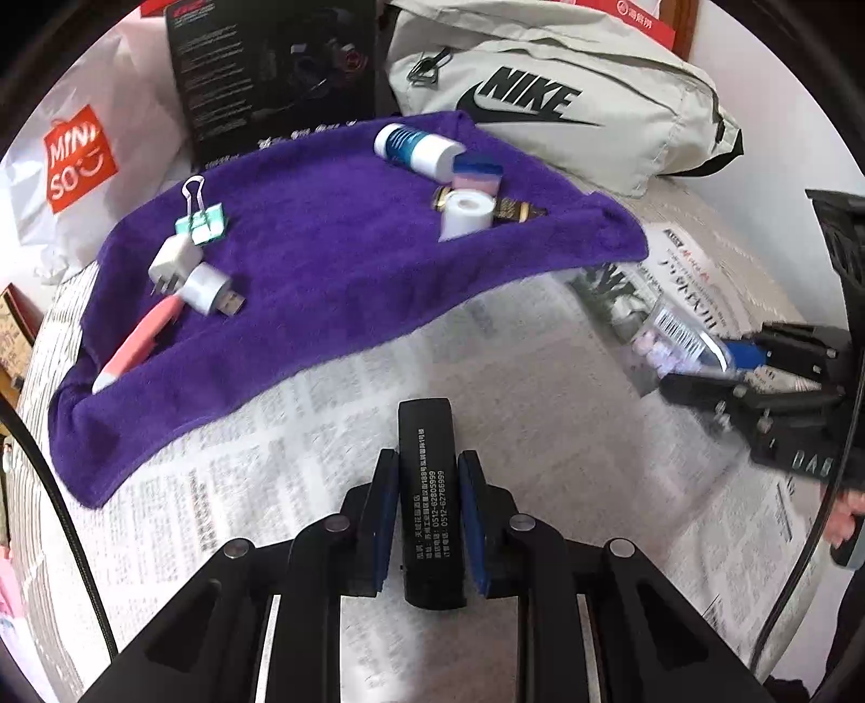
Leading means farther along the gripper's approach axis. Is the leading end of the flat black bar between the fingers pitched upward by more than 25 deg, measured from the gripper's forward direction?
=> yes
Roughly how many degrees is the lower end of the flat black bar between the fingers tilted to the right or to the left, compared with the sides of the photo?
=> to the right by 3 deg
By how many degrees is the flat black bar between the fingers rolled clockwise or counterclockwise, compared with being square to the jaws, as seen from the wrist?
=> counterclockwise by 4 deg
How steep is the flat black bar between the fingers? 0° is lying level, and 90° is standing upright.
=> 0 deg
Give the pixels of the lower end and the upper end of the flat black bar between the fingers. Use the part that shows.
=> column 435, row 611 and column 423, row 398
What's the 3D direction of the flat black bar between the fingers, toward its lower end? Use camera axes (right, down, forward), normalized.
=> (0.06, 0.85, -0.53)
